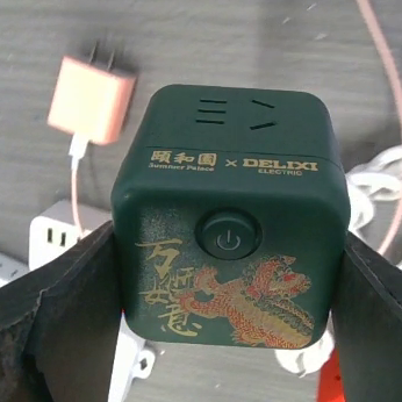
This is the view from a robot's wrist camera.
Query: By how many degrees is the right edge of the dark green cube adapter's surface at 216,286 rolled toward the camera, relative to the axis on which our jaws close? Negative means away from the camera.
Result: 2
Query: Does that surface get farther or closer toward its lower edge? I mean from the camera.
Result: farther
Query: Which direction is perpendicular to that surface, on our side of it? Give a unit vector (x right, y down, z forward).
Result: (-0.10, 0.56, -0.82)
